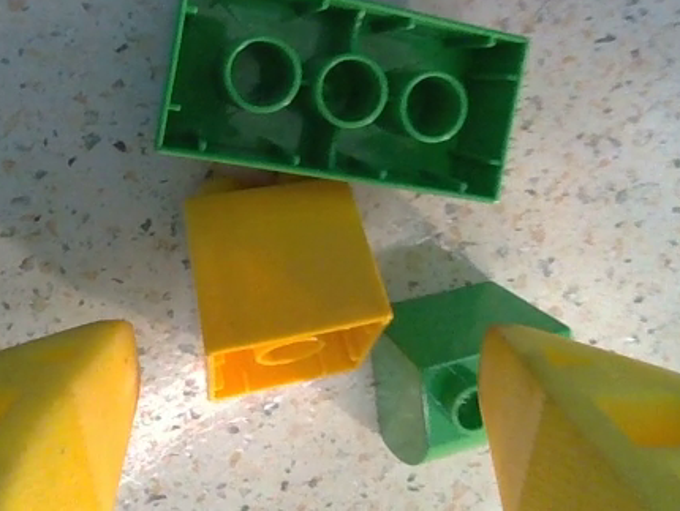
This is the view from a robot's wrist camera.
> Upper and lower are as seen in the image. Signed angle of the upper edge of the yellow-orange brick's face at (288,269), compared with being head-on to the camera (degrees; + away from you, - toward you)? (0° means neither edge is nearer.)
23
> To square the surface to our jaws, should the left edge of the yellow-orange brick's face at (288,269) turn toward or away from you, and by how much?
Turn it away from me by 8°
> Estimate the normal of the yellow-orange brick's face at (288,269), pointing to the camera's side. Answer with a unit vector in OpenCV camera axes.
x=0.18, y=-0.41, z=-0.89
